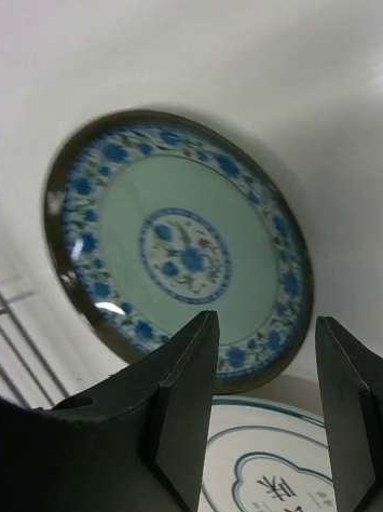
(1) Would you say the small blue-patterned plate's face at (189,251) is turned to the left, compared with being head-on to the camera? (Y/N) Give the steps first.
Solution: Normal (right, down, forward): (-0.51, 0.40, -0.76)
Result: Y
